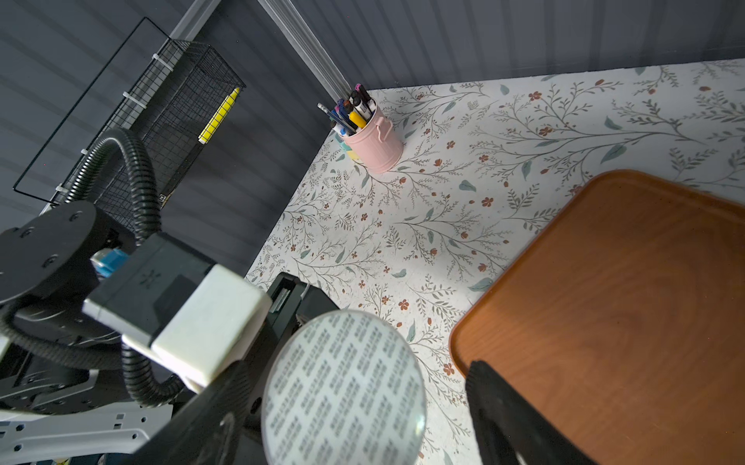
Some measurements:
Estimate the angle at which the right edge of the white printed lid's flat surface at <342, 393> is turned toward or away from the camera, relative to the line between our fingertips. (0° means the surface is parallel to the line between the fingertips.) 0°
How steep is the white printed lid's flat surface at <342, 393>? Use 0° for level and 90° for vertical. 34°
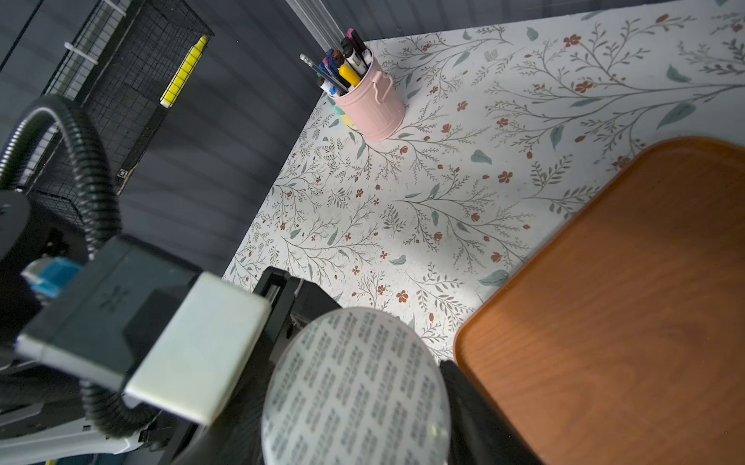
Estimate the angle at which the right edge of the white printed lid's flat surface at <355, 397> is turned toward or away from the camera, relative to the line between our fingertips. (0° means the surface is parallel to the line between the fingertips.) away by 3°
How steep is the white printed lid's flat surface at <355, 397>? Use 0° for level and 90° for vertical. 40°
